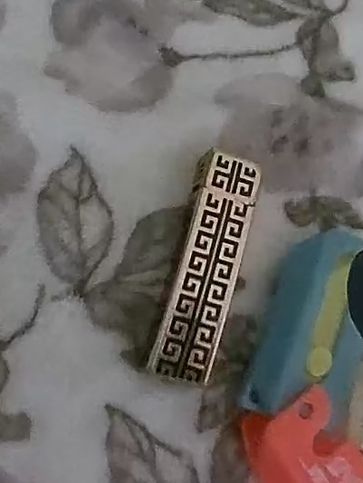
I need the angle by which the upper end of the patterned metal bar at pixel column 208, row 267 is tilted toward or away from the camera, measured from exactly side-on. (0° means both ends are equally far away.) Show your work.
Ends: upper column 233, row 153; lower column 179, row 380
Axis, lower to upper (right, down, forward): x=0.23, y=-0.95, z=0.23
Result: 12 deg away from the camera
